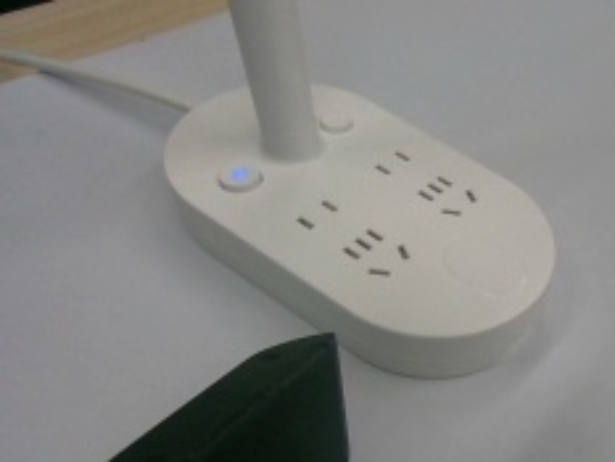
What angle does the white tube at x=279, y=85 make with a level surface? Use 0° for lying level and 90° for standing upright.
88°.

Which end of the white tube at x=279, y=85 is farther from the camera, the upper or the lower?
The lower end.

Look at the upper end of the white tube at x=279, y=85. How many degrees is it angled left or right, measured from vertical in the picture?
10° left.

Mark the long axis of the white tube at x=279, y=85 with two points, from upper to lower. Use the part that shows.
x=264, y=1 and x=293, y=162

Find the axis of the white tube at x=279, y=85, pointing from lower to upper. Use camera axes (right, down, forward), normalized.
x=-0.10, y=-0.71, z=-0.70

